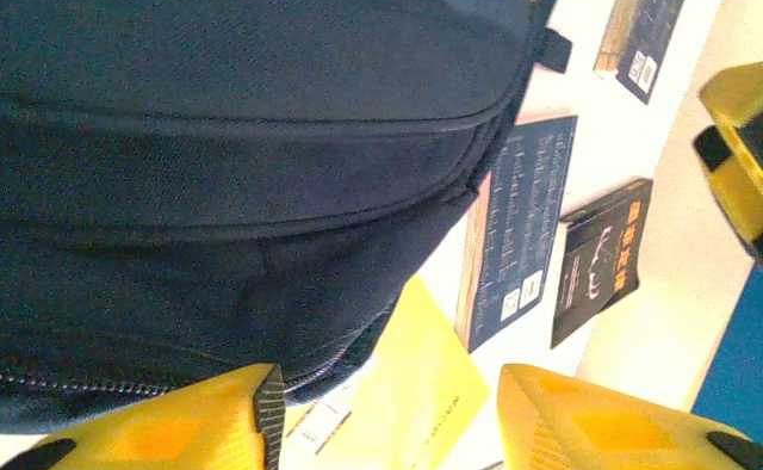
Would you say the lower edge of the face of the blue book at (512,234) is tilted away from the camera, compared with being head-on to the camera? Yes.
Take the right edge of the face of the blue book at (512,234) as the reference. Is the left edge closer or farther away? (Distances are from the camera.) Closer.
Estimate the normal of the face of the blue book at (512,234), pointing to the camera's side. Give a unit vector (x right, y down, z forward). (0.68, 0.32, -0.66)
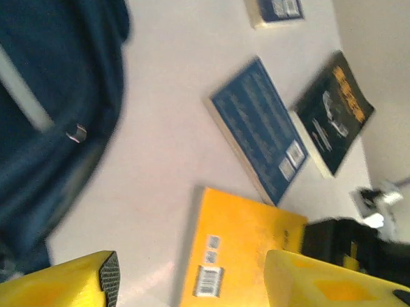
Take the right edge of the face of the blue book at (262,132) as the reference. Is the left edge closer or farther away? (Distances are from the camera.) Closer.
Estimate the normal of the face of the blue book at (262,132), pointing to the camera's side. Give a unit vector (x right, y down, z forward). (0.62, -0.11, -0.78)
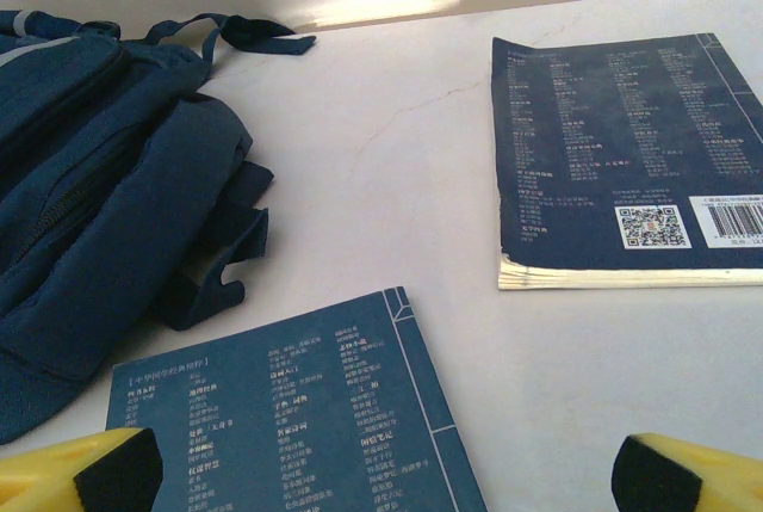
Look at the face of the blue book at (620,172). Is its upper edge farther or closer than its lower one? Farther.
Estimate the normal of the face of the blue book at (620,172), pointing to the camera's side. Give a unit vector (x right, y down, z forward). (-0.14, -0.67, -0.73)
